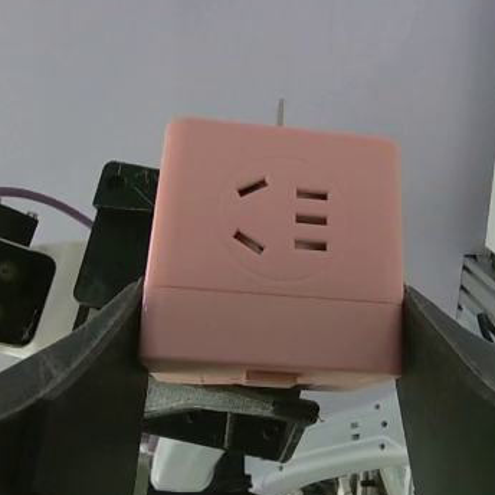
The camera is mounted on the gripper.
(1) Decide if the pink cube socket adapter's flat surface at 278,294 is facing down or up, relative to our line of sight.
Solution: up
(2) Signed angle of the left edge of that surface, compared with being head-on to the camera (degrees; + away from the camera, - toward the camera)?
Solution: -3
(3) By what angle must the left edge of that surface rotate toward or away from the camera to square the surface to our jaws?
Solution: turn it away from the camera by 4 deg
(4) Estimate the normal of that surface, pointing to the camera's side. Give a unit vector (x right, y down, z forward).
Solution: (0.00, -0.27, -0.96)
